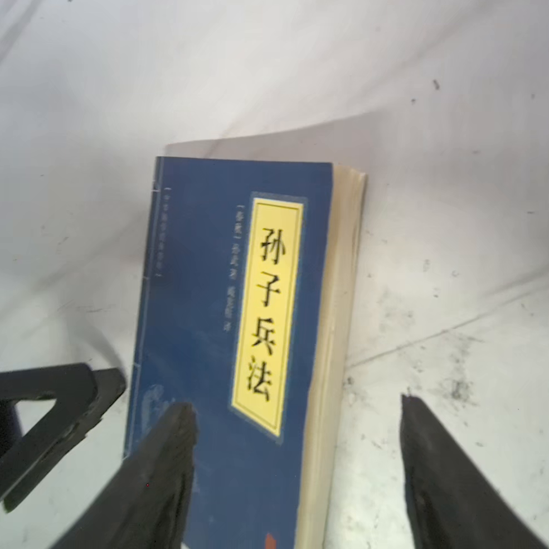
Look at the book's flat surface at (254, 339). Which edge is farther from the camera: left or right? Left.
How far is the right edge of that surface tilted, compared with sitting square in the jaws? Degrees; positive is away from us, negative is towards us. -39
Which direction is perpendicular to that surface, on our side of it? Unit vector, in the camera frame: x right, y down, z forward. [-0.66, 0.06, -0.75]
